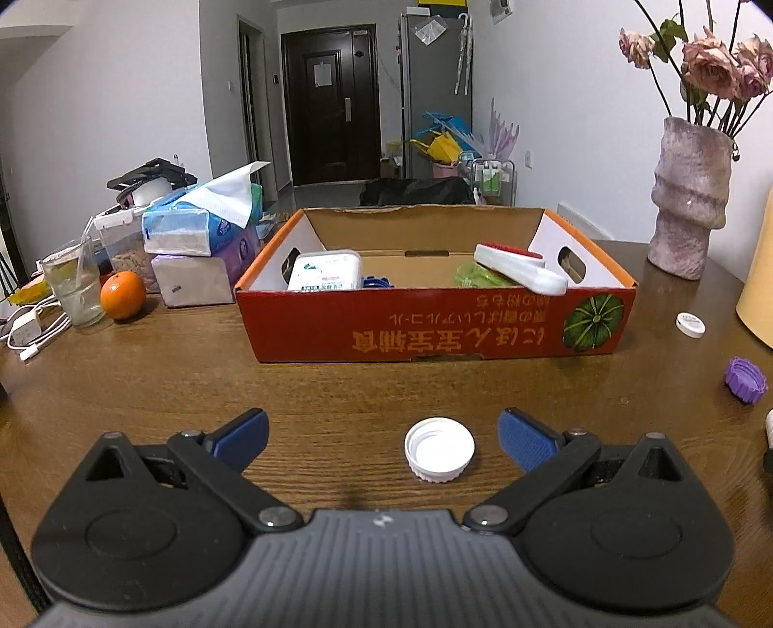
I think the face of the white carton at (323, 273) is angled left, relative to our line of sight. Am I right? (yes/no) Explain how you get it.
Normal (right, down, forward): (-0.08, -0.62, -0.78)
Result: Yes.
